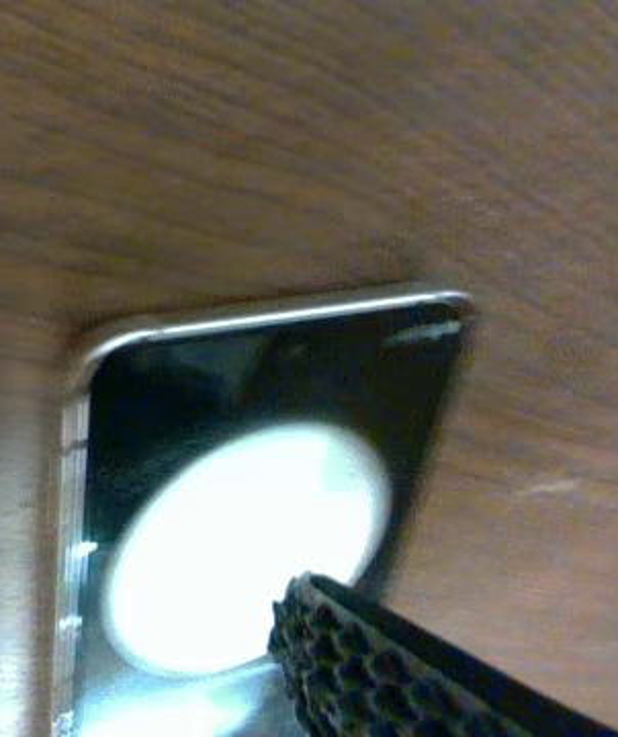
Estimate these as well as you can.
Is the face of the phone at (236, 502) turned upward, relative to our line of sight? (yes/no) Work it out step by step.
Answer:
Normal (right, down, forward): (0.61, 0.40, -0.68)
Result: No.
